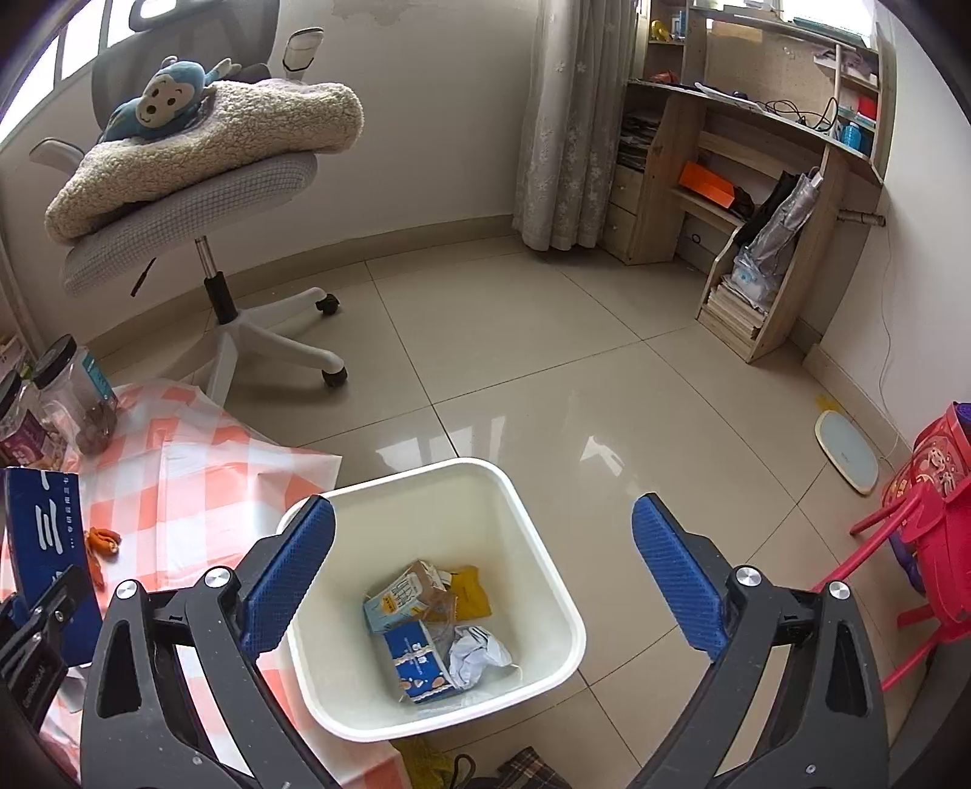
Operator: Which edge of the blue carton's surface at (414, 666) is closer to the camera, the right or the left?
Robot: Right
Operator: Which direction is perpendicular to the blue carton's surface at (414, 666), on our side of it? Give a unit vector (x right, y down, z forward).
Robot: [-0.13, -0.28, -0.95]
